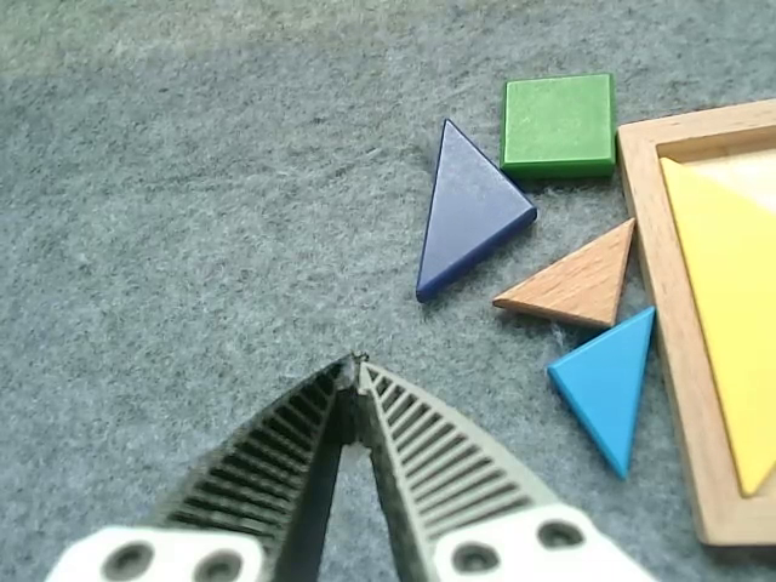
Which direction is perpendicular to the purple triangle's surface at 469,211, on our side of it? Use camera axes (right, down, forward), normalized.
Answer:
(-0.24, -0.33, -0.91)
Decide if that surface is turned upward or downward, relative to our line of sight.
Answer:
Up
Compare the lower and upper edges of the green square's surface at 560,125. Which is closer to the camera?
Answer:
Lower
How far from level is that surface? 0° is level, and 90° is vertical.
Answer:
0 degrees
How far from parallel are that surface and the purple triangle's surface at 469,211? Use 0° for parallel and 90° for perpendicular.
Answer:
1 degree
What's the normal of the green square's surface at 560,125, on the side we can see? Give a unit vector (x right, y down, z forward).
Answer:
(-0.25, -0.33, -0.91)
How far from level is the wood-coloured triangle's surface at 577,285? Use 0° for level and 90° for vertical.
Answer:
0 degrees
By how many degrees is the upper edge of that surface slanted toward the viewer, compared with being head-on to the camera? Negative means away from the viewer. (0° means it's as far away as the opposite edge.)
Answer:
-20
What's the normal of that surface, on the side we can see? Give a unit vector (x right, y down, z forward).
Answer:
(-0.24, -0.33, -0.91)
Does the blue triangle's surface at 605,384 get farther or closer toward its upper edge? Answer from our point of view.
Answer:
Farther
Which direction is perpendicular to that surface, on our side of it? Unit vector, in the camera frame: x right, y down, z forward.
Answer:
(-0.29, -0.32, -0.90)
